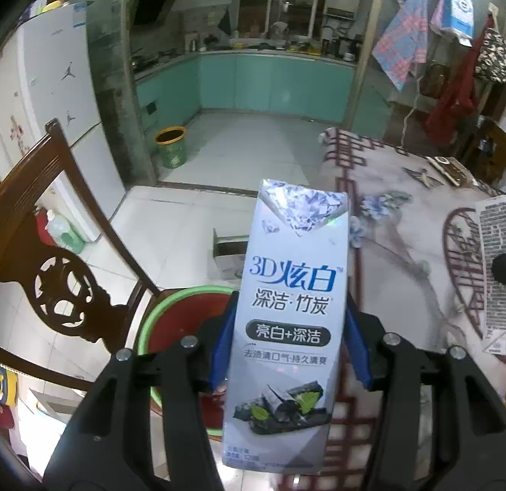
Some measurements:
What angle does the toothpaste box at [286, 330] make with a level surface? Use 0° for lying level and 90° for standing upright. 17°
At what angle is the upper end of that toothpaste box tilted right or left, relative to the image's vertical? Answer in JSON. {"direction": "right", "degrees": 6}
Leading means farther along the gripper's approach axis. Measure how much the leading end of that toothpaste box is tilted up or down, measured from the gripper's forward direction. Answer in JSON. {"direction": "up", "degrees": 53}
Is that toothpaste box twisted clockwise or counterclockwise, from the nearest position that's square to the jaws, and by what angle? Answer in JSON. {"direction": "clockwise", "degrees": 7}
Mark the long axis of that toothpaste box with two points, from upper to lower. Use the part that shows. [301, 182] and [271, 472]
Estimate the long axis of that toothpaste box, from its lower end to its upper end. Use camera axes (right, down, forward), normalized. x=0.15, y=-0.94, z=0.31
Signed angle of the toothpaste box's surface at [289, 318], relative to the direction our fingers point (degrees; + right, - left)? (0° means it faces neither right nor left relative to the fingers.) 7
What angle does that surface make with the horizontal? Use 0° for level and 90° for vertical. 17°
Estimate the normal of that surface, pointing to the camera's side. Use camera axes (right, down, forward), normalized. x=-0.04, y=-0.33, z=-0.94
